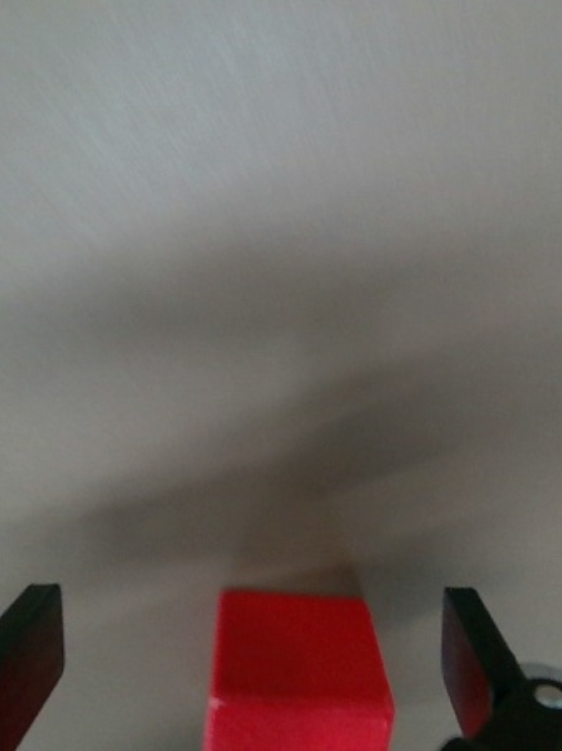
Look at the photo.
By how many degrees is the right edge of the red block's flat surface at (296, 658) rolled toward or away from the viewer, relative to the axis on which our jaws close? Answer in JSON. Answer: {"direction": "away", "degrees": 7}
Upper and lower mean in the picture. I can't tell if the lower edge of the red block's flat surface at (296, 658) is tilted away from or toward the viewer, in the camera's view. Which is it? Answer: toward
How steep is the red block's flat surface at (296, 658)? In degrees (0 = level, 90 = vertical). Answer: 90 deg
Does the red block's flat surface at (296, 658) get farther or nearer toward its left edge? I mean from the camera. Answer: nearer
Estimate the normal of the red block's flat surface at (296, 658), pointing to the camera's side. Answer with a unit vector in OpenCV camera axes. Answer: [0.09, -0.96, -0.27]
